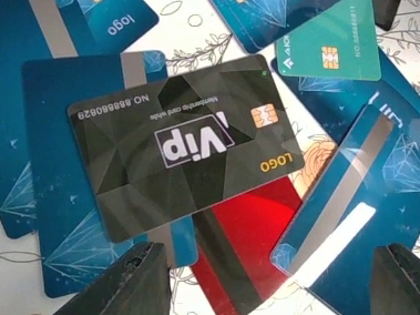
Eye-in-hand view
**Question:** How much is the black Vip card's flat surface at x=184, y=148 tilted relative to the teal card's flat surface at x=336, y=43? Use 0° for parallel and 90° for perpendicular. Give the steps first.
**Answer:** Normal (right, down, forward): x=0.26, y=-0.14, z=-0.96
Other normal: x=0.25, y=-0.11, z=-0.96
Result: 2 degrees

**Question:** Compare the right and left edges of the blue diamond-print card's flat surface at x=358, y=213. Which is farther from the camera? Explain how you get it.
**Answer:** Normal (right, down, forward): x=0.24, y=-0.13, z=-0.96
Result: The right edge

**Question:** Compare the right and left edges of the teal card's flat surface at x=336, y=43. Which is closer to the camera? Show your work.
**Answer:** Normal (right, down, forward): x=0.25, y=-0.11, z=-0.96
Result: The left edge

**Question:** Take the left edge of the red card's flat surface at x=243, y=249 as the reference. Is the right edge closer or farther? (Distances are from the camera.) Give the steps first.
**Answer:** Normal (right, down, forward): x=0.25, y=-0.12, z=-0.96
Result: Farther

